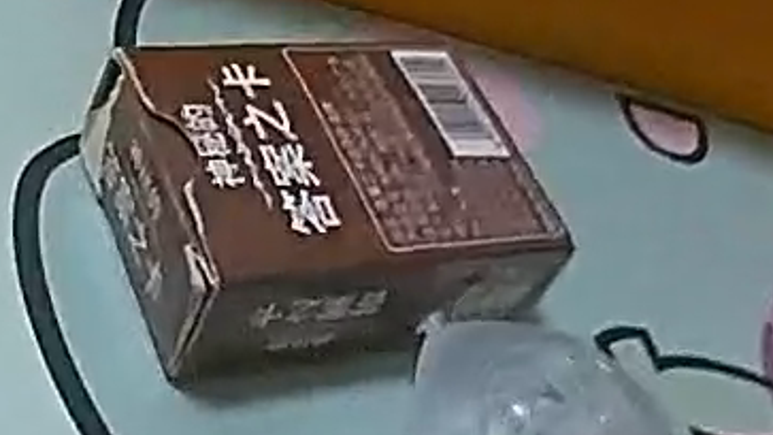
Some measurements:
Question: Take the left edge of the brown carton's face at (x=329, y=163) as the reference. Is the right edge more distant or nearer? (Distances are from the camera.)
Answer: more distant

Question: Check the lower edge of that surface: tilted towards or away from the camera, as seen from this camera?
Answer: towards

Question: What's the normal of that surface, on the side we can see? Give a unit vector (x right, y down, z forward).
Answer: x=0.40, y=-0.64, z=-0.66

